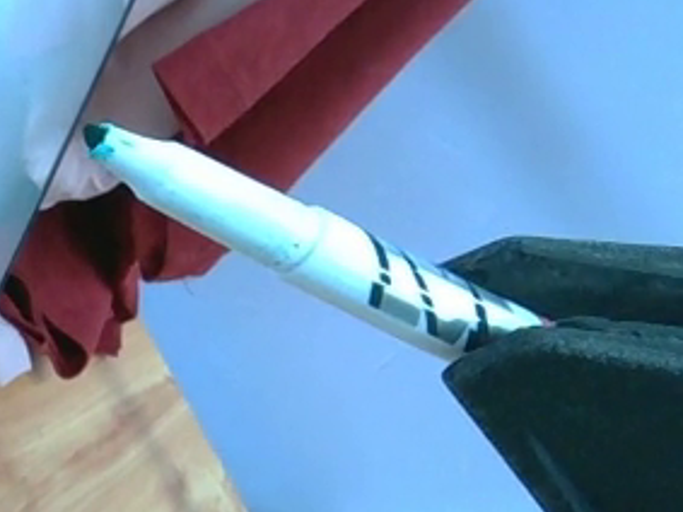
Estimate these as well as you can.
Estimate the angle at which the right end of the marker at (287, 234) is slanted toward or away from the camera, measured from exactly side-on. 28 degrees away from the camera
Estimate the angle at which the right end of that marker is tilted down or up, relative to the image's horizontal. 26 degrees down
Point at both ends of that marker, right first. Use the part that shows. (522, 351) and (83, 133)
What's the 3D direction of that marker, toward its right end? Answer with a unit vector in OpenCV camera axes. x=0.75, y=0.44, z=0.49
